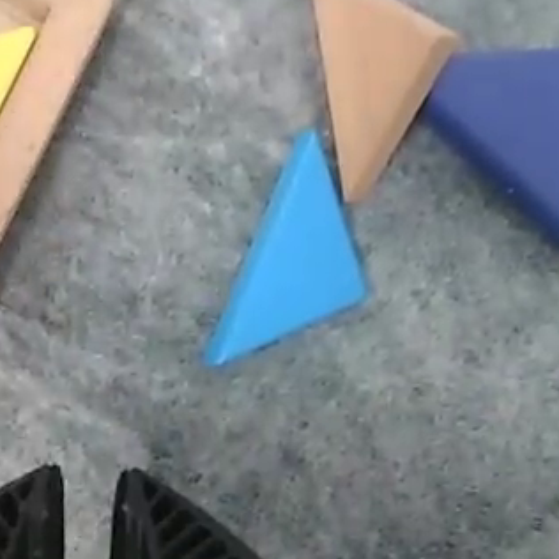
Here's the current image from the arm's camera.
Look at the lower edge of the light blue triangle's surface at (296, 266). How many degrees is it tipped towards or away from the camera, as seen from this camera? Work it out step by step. Normal (right, down, forward): (0.34, -0.02, -0.94)
Result: 2 deg towards
